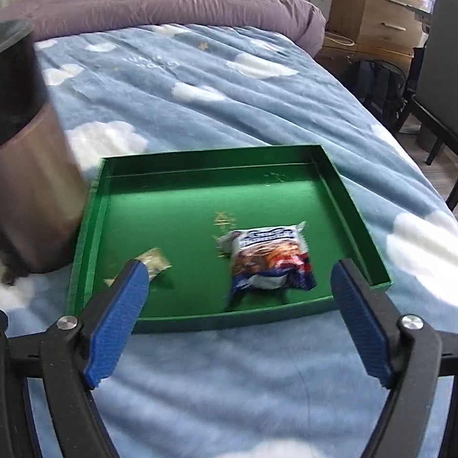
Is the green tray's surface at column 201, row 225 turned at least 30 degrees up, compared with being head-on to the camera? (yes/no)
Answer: yes
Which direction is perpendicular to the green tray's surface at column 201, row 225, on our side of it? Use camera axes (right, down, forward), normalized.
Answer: x=0.02, y=-0.61, z=-0.79
